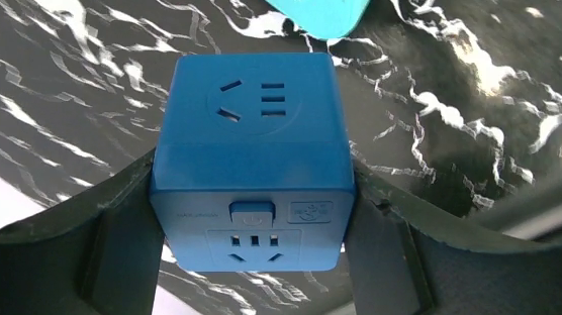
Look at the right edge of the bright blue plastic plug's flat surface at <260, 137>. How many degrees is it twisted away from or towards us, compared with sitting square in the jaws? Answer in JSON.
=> {"direction": "towards", "degrees": 4}
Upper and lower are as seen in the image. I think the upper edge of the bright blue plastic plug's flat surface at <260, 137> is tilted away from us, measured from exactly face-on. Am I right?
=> yes
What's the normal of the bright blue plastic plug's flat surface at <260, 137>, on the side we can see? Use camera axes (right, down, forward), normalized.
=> (-0.01, -0.52, -0.85)
